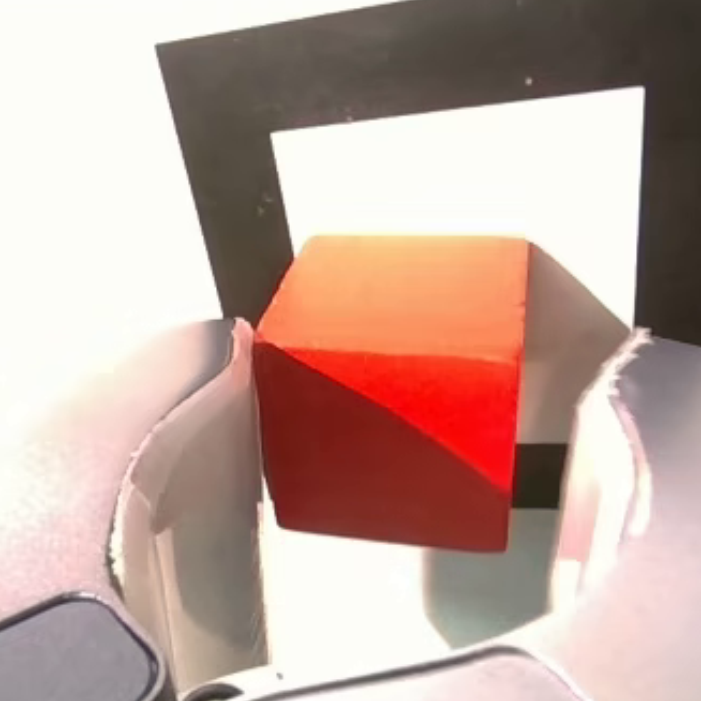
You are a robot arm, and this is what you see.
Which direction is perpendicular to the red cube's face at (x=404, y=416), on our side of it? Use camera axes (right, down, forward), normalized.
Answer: (-0.17, 0.40, -0.90)
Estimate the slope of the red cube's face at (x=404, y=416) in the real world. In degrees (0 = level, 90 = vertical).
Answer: 8°
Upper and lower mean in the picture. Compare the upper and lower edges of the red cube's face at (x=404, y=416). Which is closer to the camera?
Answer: upper
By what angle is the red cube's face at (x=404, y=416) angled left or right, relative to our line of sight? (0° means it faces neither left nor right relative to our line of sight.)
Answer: left by 8°
